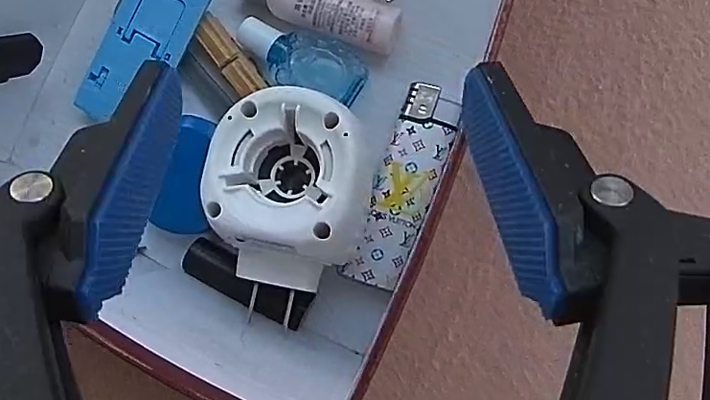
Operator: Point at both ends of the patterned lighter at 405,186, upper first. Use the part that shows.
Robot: 440,87 and 366,283
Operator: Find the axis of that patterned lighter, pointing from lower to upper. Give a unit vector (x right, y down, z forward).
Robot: [0.35, -0.94, 0.02]
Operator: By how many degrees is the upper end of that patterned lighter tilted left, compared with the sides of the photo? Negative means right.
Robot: -21
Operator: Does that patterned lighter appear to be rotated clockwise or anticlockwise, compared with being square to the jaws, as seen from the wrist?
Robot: clockwise
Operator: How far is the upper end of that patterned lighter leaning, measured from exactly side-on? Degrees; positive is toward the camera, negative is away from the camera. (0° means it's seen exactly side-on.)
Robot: -4
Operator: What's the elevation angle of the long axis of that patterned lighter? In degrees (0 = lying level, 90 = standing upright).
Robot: 2°
